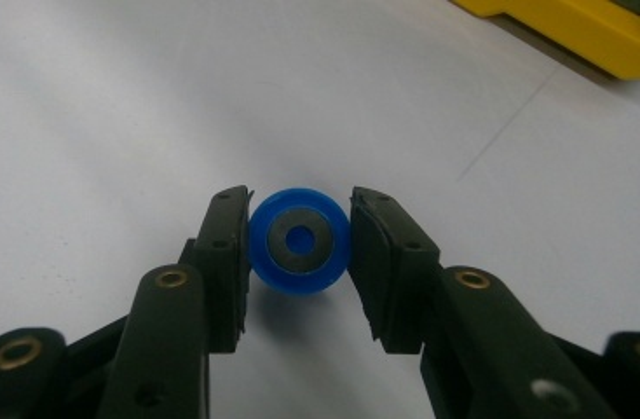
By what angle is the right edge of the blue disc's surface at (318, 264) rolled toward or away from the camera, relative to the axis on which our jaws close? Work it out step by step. Normal (right, down, forward): x=0.14, y=-0.15, z=-0.98
Line between the fingertips: x=0.99, y=0.01, z=0.14
Result: 0°.
